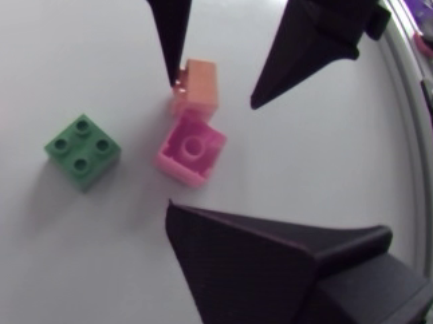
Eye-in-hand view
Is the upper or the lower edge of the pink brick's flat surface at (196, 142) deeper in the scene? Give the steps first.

Normal (right, down, forward): x=0.26, y=-0.19, z=-0.95
Result: upper

